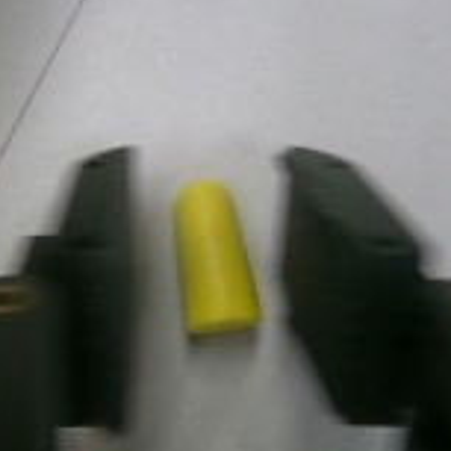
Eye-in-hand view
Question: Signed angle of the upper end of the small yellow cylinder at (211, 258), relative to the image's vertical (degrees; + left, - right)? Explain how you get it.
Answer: Ends: upper (197, 182); lower (226, 334)
Result: 11

